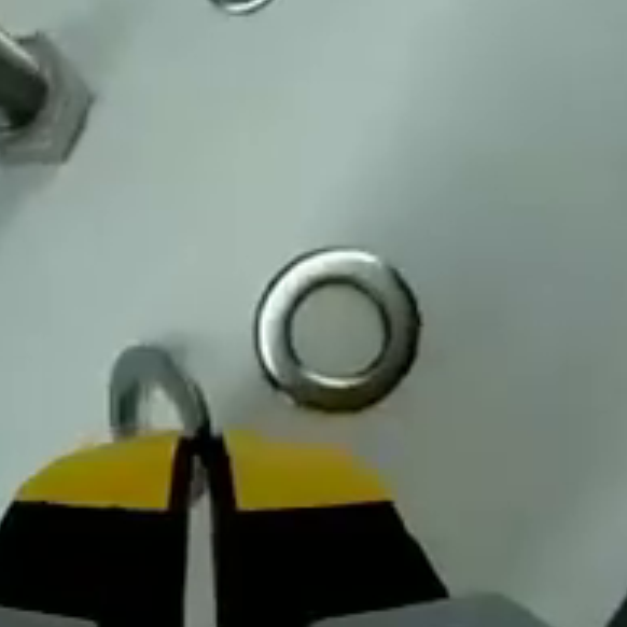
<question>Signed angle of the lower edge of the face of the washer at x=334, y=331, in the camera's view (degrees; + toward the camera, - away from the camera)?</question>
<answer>-3</answer>
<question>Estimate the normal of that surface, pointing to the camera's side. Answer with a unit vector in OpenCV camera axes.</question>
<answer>x=-0.01, y=0.02, z=-1.00</answer>
